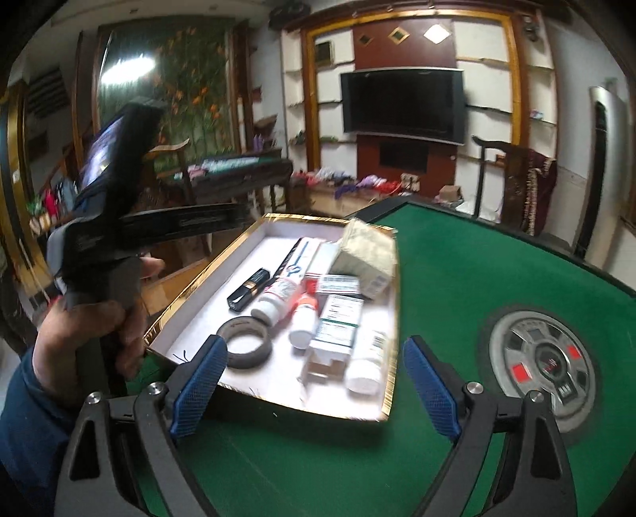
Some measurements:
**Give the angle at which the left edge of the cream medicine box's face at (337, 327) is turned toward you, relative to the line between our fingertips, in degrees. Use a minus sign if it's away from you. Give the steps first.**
Normal (right, down, forward): x=0.01, y=-0.86, z=-0.51
Line between the fingertips: x=1.00, y=0.00, z=0.02
Result: 0

